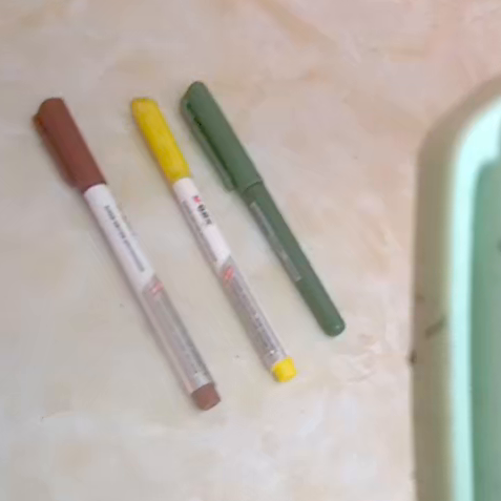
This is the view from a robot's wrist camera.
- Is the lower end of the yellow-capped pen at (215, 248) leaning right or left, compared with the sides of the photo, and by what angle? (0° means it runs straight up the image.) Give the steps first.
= Ends: lower (285, 382); upper (136, 99)
Result: 28 degrees right
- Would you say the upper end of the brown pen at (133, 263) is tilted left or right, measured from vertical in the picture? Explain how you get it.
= Ends: upper (43, 101); lower (213, 406)
Result: left
